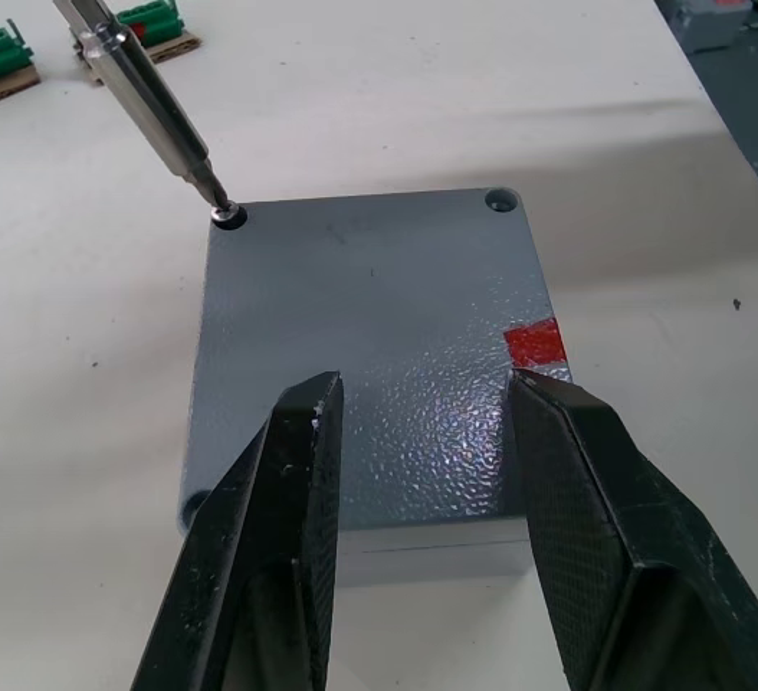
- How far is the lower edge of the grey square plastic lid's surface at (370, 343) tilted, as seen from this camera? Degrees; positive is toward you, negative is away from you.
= 30
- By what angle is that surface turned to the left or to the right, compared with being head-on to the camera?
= 0°
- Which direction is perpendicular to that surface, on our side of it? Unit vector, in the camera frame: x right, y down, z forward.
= [0.01, -0.49, -0.87]
